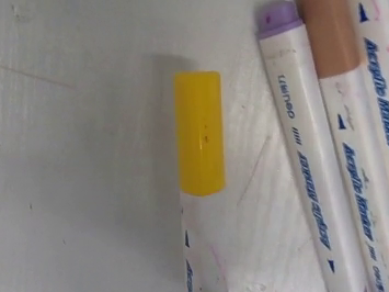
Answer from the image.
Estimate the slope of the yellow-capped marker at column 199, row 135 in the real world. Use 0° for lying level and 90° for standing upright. 3 degrees
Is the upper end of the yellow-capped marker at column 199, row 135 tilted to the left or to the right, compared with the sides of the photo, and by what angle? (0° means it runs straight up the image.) To the left by 5 degrees
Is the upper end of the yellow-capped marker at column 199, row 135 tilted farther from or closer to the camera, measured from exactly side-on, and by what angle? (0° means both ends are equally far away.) Closer to the camera by 5 degrees
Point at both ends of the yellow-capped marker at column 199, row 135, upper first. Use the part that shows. column 194, row 72 and column 204, row 195
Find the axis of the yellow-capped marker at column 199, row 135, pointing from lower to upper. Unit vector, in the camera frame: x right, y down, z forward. (-0.08, -0.99, -0.10)
